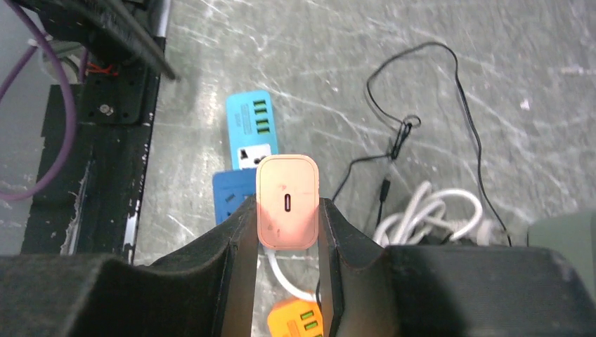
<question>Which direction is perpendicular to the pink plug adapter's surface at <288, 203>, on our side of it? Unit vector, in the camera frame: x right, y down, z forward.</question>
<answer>(-0.01, 0.06, -1.00)</answer>
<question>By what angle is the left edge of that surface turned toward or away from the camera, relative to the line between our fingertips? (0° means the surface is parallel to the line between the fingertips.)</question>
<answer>Toward by 1°.</answer>
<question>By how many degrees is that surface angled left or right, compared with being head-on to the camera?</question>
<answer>Left by 3°.</answer>
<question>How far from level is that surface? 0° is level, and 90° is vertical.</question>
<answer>16°.</answer>
